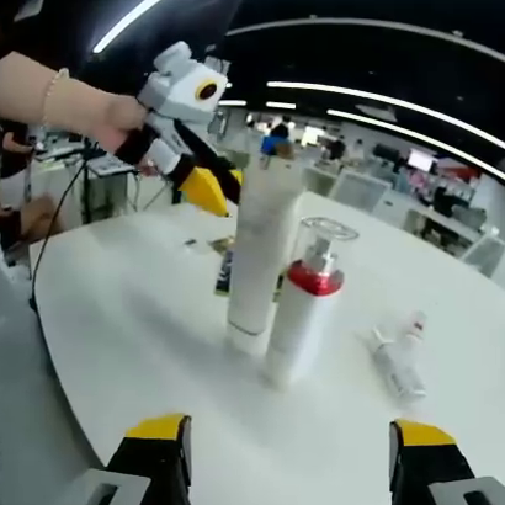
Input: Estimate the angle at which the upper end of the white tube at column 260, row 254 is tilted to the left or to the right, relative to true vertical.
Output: 1 degree to the right
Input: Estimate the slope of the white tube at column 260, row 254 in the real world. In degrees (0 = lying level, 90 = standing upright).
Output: 88 degrees
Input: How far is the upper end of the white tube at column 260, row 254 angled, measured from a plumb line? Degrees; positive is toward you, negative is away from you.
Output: -2
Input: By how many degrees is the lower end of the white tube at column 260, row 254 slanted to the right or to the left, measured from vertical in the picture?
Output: 12 degrees to the left
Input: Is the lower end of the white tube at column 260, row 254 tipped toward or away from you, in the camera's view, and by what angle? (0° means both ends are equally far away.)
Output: 27 degrees away from me
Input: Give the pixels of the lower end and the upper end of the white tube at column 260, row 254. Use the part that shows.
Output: column 242, row 350 and column 281, row 158
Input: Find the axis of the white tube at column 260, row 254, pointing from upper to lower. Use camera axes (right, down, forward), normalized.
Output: x=-0.17, y=0.90, z=0.40
